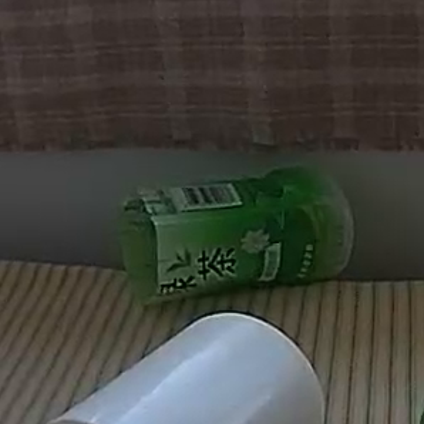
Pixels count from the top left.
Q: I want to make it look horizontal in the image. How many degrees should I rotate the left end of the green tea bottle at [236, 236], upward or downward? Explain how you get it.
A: Ends: left [121, 256]; right [351, 216]
Result: turn it 10° upward
